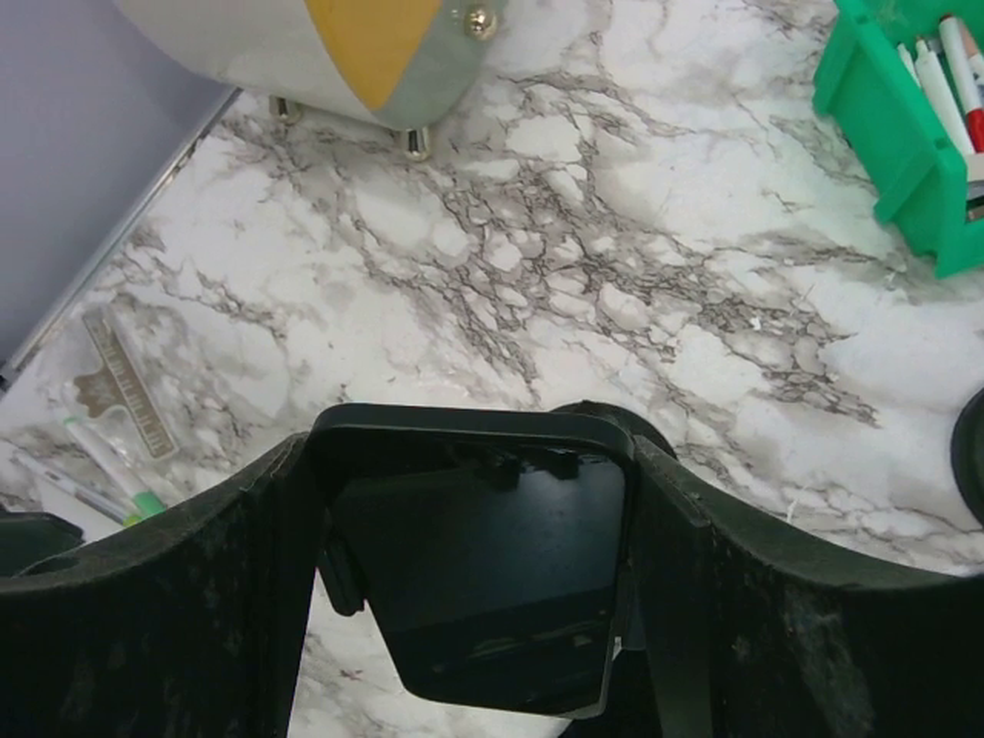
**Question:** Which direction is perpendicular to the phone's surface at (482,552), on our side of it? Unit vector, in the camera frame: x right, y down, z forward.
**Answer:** [-0.13, 0.62, -0.78]

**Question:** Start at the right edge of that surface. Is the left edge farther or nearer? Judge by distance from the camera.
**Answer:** farther

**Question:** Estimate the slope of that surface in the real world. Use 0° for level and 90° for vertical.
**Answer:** 54 deg

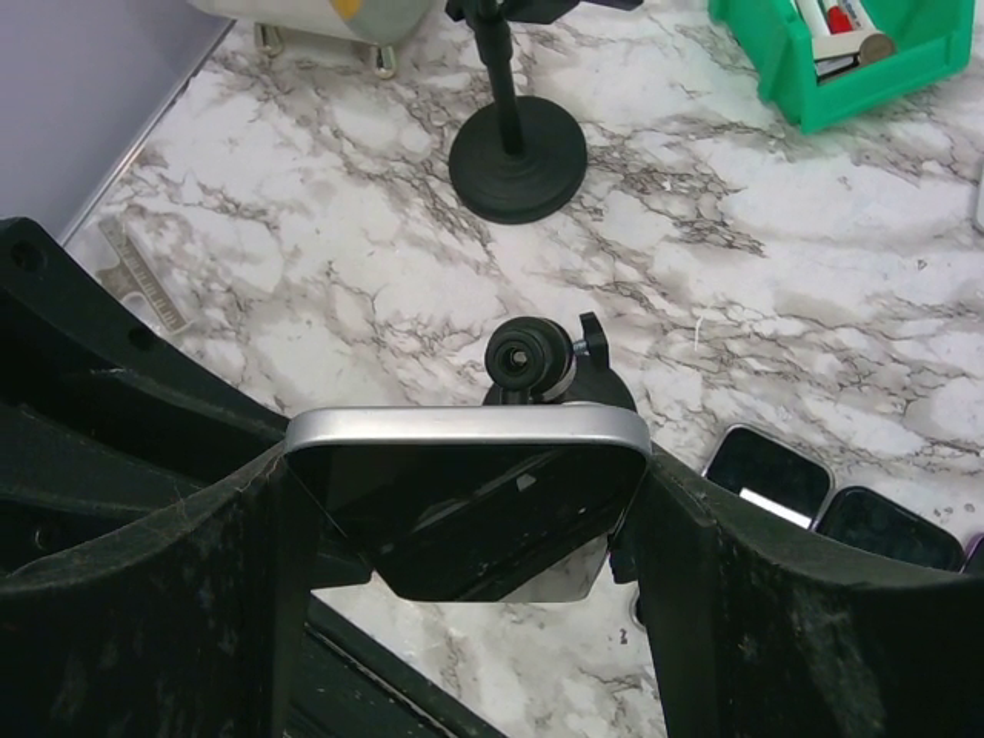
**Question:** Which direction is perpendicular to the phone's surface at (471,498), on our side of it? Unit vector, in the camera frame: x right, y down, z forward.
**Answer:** [0.00, 0.81, -0.58]

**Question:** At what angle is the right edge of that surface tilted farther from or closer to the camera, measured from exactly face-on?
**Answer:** closer by 3 deg

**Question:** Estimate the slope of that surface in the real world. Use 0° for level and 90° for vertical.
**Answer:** 70 deg

